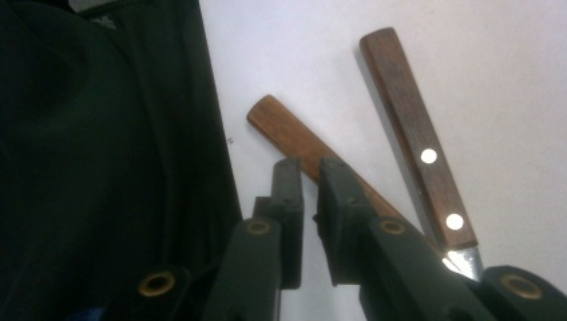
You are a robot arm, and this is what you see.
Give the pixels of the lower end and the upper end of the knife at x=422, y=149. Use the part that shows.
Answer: x=474, y=280 and x=374, y=31
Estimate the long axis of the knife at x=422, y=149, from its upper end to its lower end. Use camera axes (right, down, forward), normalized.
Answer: x=0.26, y=0.94, z=-0.23
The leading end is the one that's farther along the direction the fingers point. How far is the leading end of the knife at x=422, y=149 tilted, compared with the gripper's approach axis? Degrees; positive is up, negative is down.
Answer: 58
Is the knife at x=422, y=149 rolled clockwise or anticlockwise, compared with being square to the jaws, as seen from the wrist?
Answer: anticlockwise
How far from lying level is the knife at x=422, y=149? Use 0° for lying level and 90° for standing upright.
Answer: 0°
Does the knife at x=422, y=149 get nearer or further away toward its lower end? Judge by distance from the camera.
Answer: nearer
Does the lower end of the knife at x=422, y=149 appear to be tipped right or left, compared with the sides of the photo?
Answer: right
